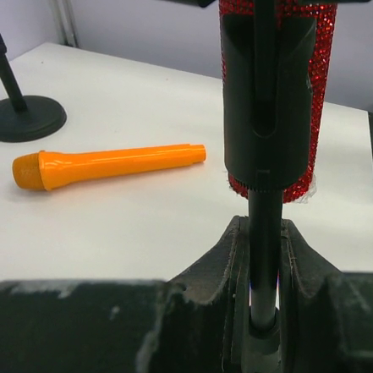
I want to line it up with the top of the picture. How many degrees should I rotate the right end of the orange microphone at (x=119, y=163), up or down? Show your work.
Ends: right (x=205, y=153); left (x=13, y=175)
Result: turn it 7 degrees down
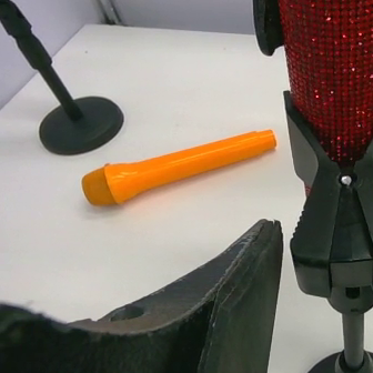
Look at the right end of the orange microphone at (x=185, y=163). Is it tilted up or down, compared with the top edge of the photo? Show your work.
Ends: right (x=275, y=137); left (x=84, y=193)
Result: up
